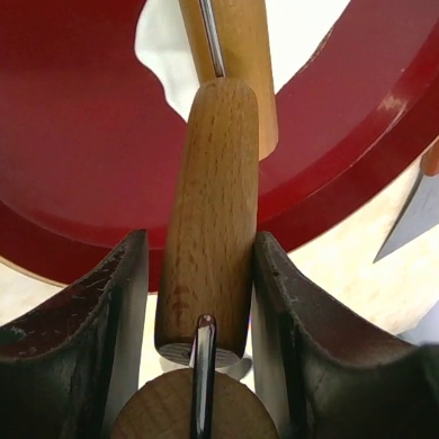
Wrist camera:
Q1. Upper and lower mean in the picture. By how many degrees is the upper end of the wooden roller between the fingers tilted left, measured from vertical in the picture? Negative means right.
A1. -7

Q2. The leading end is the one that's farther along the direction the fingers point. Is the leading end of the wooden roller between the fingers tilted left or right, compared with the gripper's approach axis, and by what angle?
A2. 6° right.

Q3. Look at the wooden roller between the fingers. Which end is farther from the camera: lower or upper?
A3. Upper.

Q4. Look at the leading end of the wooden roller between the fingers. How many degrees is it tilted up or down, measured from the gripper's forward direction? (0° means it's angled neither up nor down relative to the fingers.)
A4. 3° up.

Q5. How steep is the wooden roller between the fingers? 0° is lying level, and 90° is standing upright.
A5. 56°.

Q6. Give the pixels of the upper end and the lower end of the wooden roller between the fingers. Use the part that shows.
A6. (232,77) and (196,365)

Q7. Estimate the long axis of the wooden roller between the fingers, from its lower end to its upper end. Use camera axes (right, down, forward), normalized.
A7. x=0.10, y=-0.85, z=0.52

